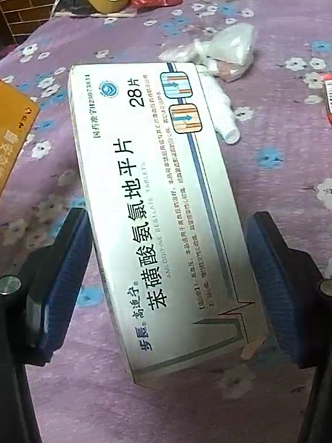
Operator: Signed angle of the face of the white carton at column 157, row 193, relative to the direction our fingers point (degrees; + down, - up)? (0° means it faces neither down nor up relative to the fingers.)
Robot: -43
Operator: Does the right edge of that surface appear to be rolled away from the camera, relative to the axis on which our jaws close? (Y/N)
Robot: Y
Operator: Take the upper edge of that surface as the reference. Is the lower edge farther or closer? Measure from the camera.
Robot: Closer
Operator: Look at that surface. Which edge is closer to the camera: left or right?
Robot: Left
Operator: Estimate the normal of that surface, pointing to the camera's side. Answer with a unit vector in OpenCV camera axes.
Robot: (0.30, -0.20, -0.93)
